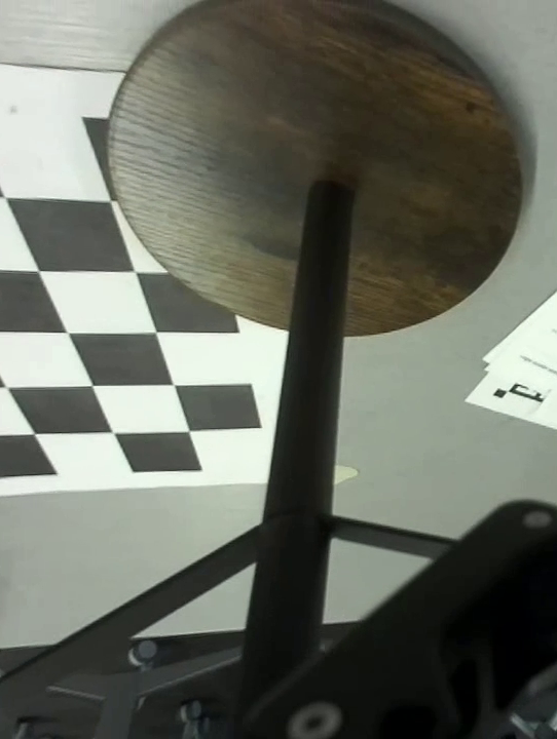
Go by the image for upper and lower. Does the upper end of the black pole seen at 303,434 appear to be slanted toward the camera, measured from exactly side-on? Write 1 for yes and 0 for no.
0

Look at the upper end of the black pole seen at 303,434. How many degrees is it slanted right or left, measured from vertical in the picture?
6 degrees right

